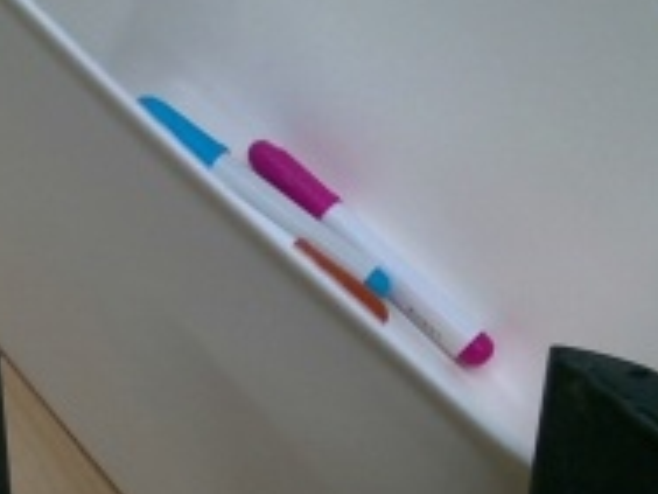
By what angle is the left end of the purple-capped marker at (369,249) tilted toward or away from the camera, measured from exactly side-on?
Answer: away by 7 degrees
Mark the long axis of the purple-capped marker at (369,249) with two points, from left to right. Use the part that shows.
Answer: (256,142) and (486,360)
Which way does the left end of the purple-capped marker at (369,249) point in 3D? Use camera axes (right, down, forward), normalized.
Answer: (-0.71, -0.69, 0.16)
